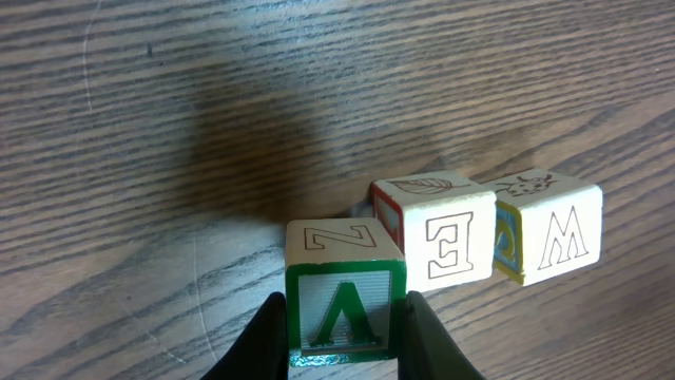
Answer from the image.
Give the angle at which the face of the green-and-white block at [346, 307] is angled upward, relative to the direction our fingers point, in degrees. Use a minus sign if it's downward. 18
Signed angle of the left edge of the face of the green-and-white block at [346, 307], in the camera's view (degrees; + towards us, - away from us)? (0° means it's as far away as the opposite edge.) 7
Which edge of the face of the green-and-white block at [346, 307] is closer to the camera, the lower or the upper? upper
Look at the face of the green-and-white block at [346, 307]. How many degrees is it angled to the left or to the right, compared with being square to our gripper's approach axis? right by 5°
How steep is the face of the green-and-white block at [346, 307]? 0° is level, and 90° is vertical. 11°
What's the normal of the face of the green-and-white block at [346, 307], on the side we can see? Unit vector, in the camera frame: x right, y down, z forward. (0.08, 0.14, -0.99)
